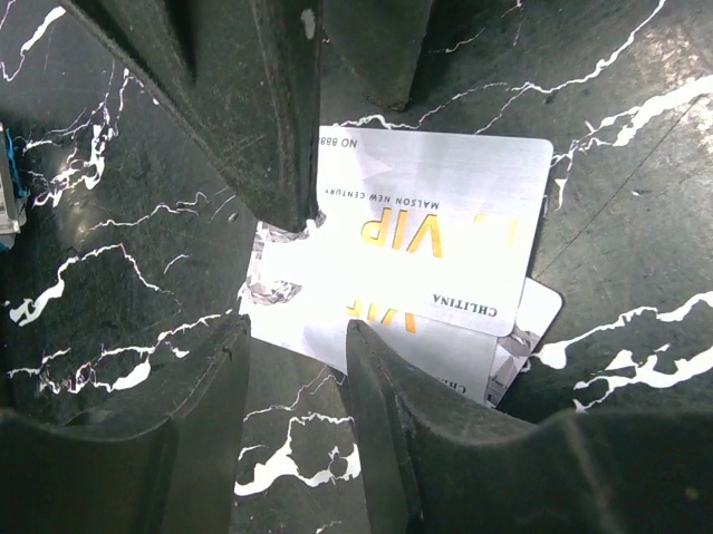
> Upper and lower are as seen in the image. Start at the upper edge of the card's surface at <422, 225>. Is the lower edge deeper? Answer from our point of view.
No.
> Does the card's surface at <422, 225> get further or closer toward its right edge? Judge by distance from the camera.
Closer.
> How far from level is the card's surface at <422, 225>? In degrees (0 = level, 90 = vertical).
4 deg.
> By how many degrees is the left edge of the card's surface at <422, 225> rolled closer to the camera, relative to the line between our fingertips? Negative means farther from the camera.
-28
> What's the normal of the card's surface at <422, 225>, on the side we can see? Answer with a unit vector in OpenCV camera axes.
[-0.37, -0.10, -0.92]
